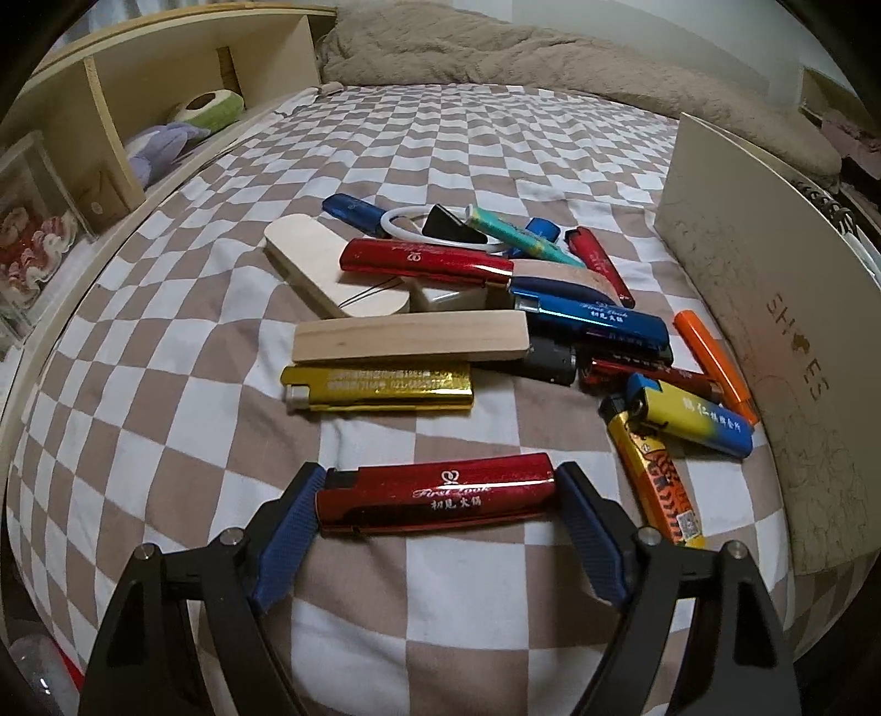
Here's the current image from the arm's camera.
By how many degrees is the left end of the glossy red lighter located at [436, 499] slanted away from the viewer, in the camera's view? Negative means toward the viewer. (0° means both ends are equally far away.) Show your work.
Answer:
Ends: left [315, 508]; right [556, 479]
Axis, right to left (right, down, forward): [-0.99, 0.10, -0.09]
Result: -2
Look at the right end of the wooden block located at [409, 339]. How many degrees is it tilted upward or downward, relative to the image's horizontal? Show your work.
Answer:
Ends: right [528, 336]; left [290, 345]
Result: Upward by 2°
